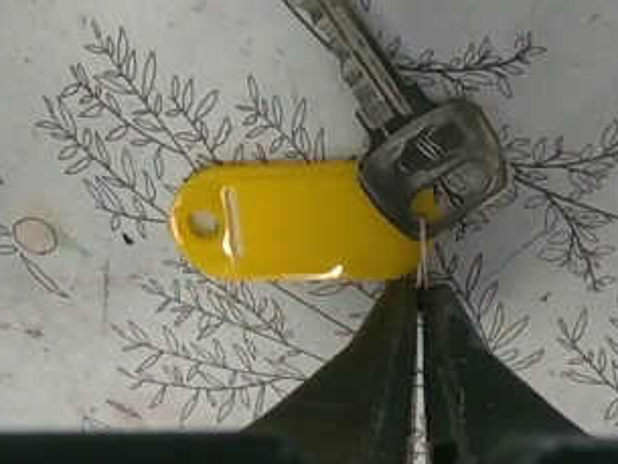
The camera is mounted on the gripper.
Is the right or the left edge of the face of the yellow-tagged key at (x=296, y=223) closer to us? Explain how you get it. Normal (right, down, forward): [-0.19, 0.42, -0.89]
Result: Right.
